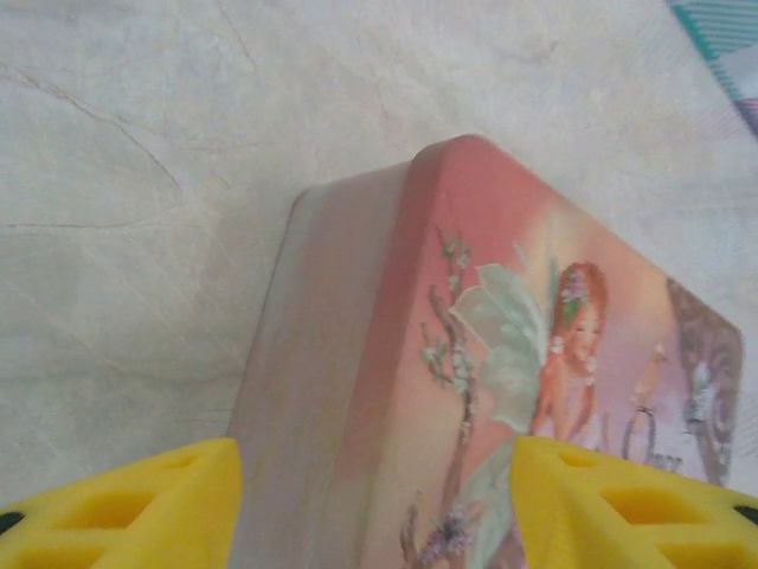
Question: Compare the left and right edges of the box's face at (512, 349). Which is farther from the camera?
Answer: The right edge.

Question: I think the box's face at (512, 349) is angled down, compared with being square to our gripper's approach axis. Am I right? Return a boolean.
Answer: False

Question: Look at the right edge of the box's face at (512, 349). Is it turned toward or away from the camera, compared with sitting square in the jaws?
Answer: Away from the camera.

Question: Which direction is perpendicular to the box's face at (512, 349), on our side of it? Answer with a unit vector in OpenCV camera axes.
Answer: x=0.61, y=0.01, z=-0.79

